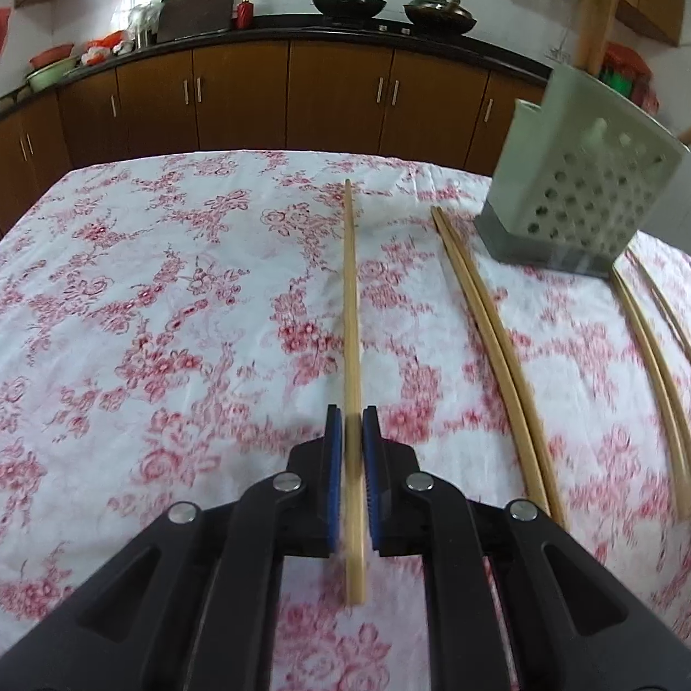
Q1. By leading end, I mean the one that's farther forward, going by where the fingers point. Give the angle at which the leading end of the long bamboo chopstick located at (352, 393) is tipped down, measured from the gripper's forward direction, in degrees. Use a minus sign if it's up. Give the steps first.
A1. Ends: upper (348, 179); lower (356, 605)
Axis, lower to upper (right, down, forward): x=0.00, y=-0.80, z=0.60
Fingers: x=0.00, y=-0.29, z=0.96
Result: -36

